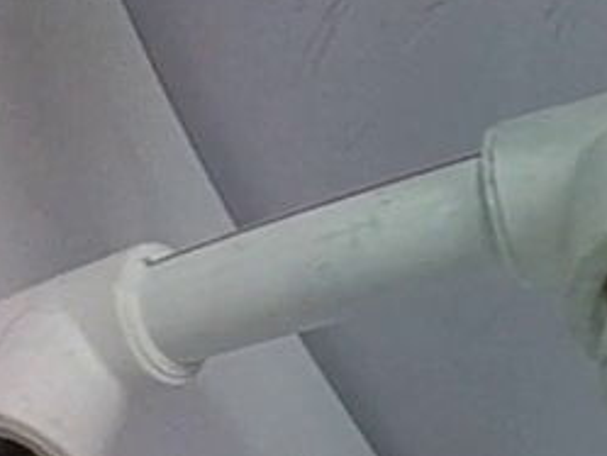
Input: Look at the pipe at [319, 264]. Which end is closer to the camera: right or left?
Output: right
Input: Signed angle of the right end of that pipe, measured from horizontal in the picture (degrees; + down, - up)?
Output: -21
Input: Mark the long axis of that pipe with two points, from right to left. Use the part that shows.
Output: [491, 202] and [147, 332]
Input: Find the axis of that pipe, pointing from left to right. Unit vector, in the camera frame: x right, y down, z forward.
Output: (0.81, -0.31, -0.50)
